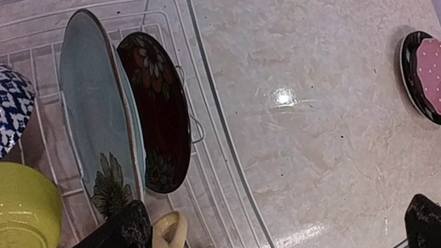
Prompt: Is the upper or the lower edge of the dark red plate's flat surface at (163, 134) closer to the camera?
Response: upper

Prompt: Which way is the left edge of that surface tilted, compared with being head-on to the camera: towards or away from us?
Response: away

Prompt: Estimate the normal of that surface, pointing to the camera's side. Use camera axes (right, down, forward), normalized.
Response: (-0.78, 0.10, -0.62)

